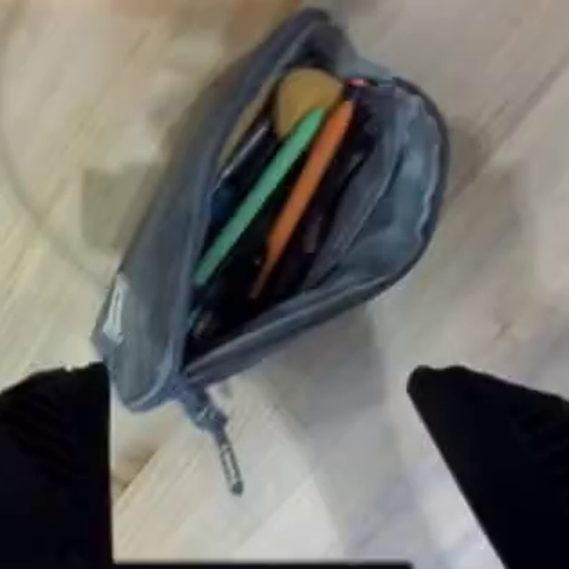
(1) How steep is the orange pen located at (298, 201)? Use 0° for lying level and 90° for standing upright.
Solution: 4°
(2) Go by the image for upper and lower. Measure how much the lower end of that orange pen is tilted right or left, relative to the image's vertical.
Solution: left by 26°
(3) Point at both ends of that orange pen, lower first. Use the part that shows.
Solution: (251, 296) and (349, 97)
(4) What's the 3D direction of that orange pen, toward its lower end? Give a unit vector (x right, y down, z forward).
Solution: [-0.43, 0.87, 0.23]
